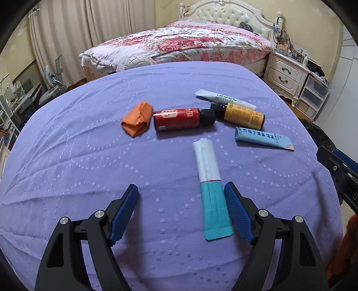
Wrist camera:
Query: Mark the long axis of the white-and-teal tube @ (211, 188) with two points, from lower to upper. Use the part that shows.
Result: (218, 239) and (202, 138)
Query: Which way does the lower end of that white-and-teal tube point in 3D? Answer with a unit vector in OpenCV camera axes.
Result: x=0.07, y=0.84, z=-0.54
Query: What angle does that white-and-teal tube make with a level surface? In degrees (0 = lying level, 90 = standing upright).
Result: 4°
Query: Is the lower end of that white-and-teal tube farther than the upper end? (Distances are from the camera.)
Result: nope
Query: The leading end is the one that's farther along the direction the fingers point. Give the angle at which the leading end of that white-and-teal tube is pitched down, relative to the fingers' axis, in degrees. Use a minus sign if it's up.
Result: -44
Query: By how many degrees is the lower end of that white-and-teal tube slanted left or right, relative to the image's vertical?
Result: right by 9°
